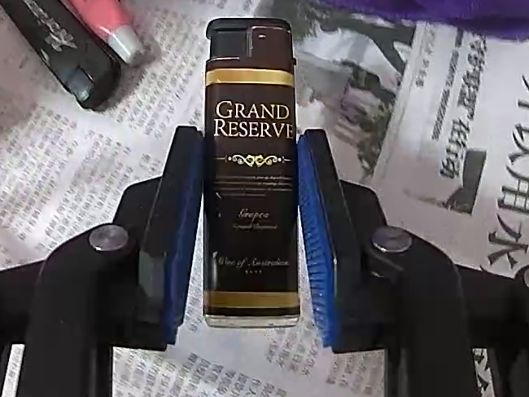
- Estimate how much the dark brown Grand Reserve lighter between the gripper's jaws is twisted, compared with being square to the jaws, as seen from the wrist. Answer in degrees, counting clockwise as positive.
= -2
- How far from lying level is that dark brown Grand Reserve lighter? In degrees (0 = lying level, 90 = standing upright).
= 6 degrees
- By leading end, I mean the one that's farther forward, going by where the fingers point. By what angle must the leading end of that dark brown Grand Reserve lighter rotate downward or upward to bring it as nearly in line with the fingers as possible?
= turn it 50 degrees down
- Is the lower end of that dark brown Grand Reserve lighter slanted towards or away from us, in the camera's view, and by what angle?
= 8 degrees towards
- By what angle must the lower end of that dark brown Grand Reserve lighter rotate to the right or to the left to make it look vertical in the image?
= turn it 2 degrees left
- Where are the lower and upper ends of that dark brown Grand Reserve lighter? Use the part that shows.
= (255,327) and (247,18)
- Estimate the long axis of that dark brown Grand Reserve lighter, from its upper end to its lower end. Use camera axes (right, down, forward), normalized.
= (0.03, 1.00, -0.07)
